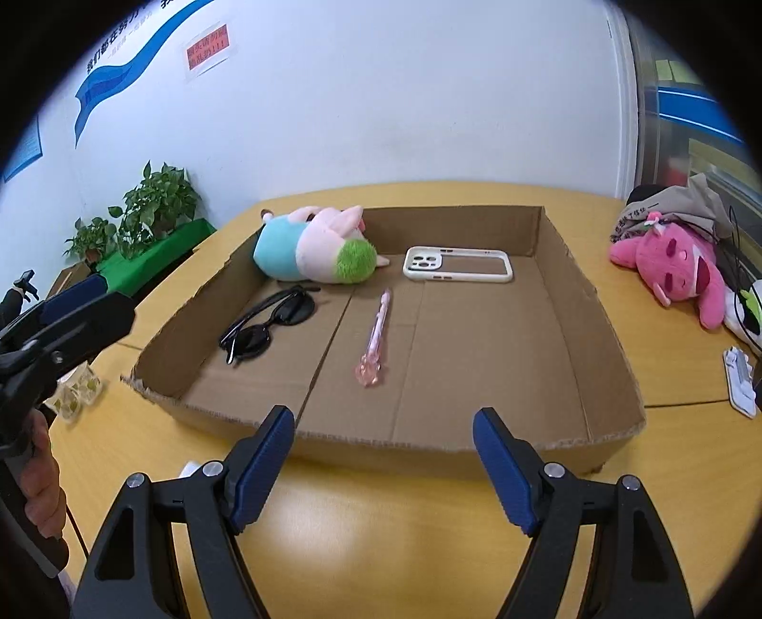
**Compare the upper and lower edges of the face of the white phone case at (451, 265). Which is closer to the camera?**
lower

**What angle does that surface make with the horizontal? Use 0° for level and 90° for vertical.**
4°

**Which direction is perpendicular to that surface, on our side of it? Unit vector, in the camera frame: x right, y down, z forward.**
[-0.12, -0.73, -0.67]

